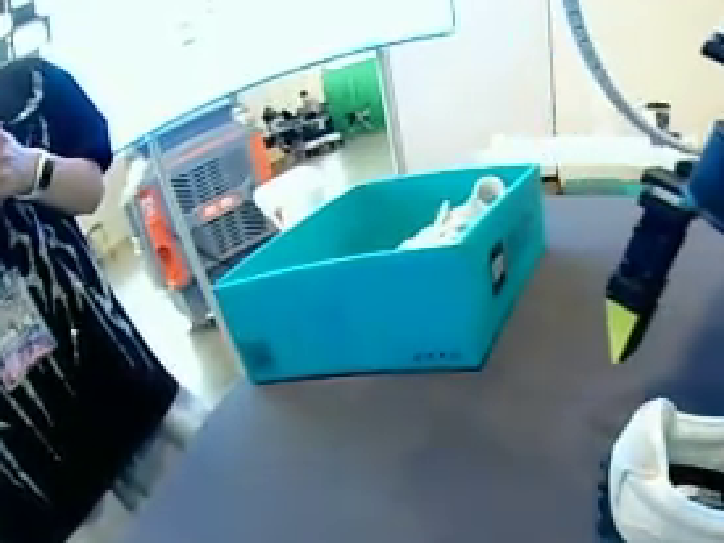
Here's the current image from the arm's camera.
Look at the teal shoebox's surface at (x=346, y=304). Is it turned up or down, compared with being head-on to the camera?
down
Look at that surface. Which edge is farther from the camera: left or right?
left
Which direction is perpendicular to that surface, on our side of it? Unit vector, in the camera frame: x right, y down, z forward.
[-0.40, 0.43, -0.81]
